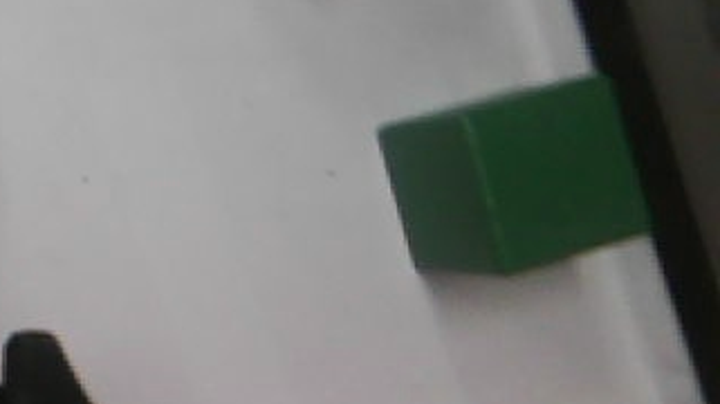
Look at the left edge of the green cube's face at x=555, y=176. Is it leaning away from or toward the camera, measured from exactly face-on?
Toward
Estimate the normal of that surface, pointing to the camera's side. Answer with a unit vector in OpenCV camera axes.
(0.41, 0.01, -0.91)
